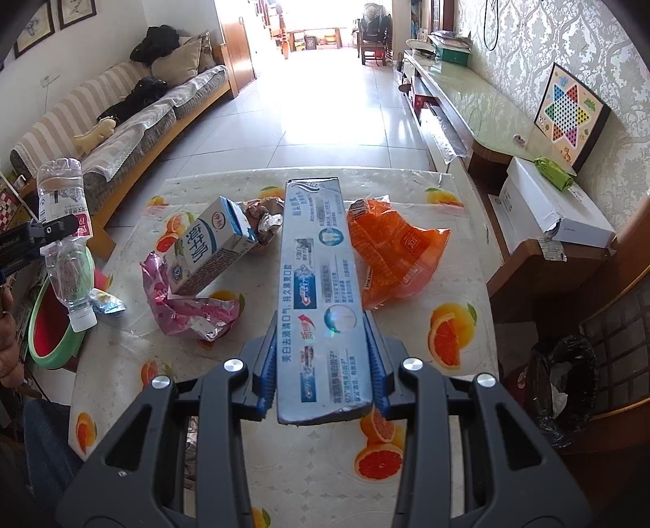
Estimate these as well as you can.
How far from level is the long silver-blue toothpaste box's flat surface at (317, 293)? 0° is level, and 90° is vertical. 7°
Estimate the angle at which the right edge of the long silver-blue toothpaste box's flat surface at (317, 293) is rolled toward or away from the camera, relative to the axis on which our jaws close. 0°
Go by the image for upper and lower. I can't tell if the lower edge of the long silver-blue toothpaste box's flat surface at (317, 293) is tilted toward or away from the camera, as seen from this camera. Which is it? Toward the camera
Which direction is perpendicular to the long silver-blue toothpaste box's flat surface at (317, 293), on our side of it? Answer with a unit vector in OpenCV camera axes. [0.01, -0.61, -0.79]
